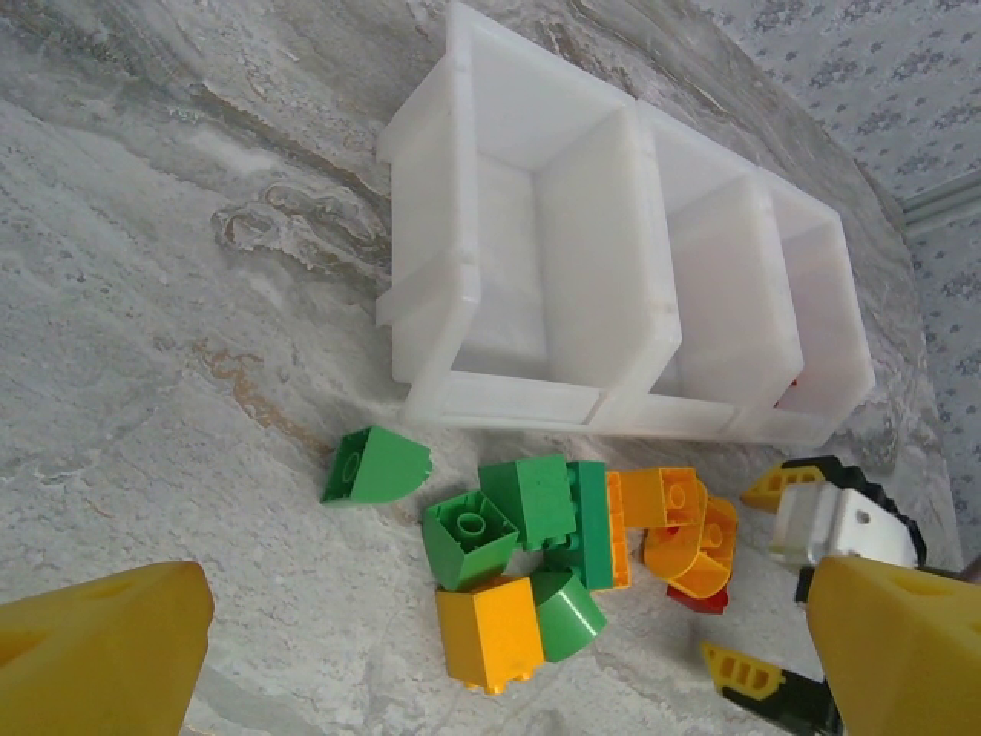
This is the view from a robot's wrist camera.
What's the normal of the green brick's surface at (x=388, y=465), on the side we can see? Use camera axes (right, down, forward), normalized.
x=0.58, y=-0.20, z=-0.79

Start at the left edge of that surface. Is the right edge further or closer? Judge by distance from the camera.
Further.

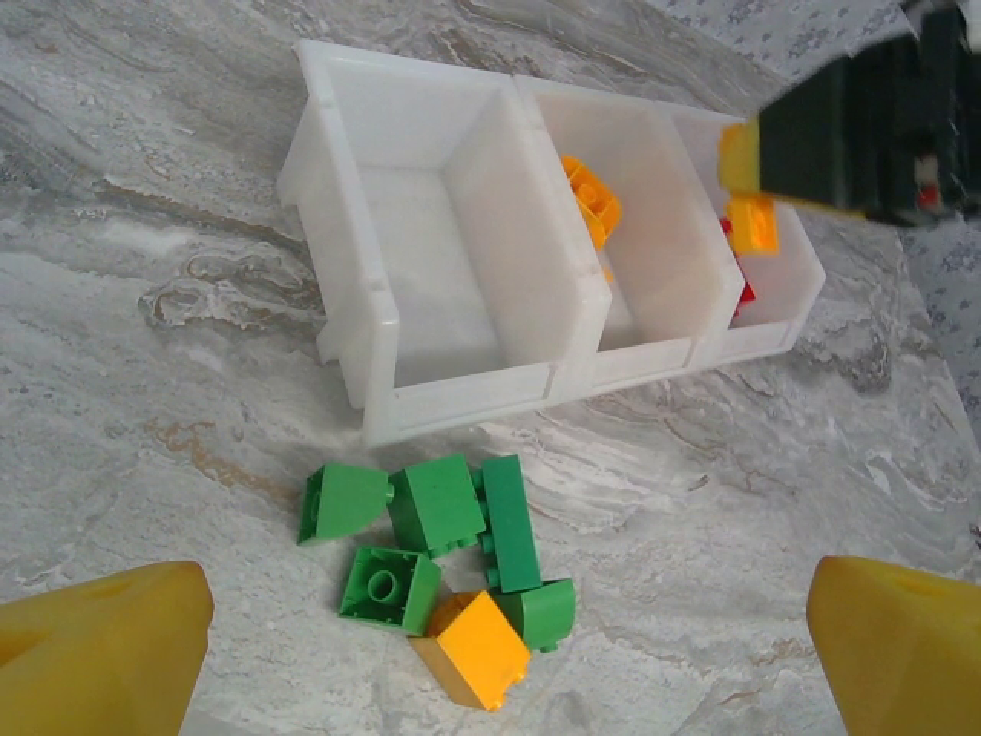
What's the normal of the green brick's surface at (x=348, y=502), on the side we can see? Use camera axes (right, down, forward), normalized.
x=0.51, y=-0.33, z=-0.80

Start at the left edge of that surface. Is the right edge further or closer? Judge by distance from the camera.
Further.

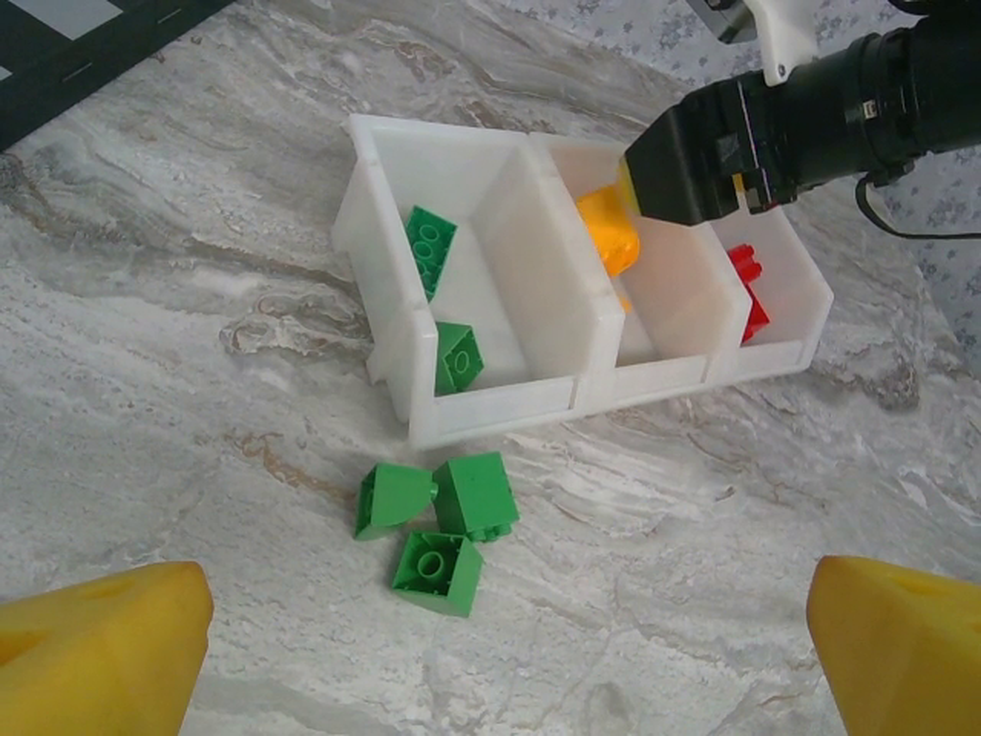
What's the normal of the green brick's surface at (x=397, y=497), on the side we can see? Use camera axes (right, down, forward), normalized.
x=0.42, y=-0.42, z=-0.80

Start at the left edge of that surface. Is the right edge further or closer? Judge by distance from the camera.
Further.

